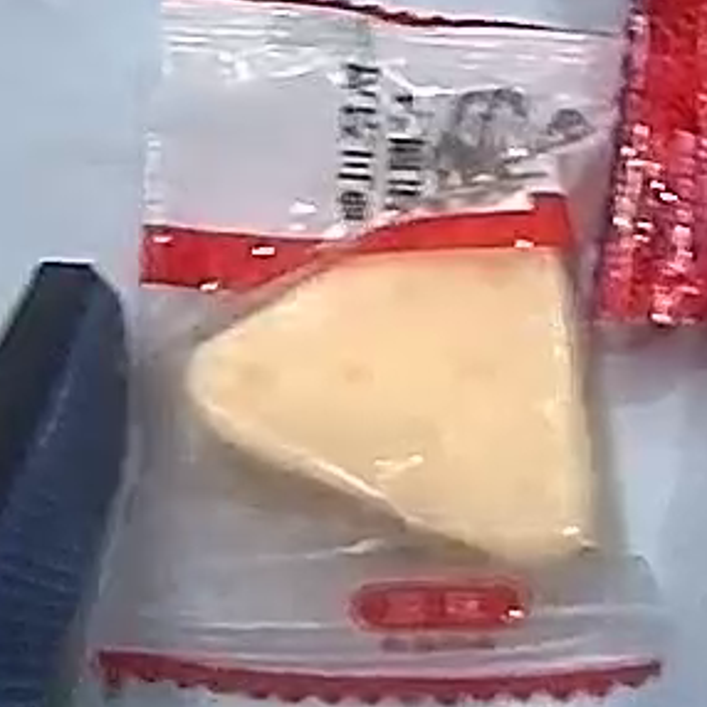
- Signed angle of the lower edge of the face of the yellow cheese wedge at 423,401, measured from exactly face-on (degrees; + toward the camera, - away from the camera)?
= 17
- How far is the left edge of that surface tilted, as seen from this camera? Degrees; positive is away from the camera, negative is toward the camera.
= 3
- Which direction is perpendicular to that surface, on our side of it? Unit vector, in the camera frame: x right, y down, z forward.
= x=-0.08, y=-0.31, z=-0.95
